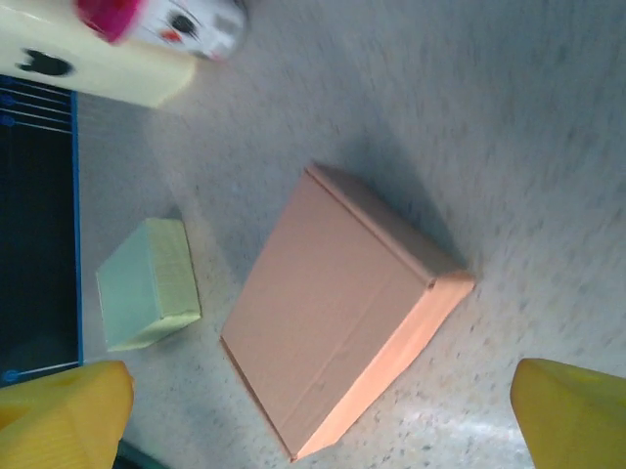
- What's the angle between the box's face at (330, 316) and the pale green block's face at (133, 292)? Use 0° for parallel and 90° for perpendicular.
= 1°
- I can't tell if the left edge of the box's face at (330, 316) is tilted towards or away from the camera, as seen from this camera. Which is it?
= away from the camera
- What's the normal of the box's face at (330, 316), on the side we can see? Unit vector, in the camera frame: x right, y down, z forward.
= (-0.69, -0.02, -0.73)
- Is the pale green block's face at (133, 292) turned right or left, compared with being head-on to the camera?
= left
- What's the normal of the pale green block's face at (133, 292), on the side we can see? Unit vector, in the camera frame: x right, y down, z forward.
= (-0.67, -0.03, -0.74)
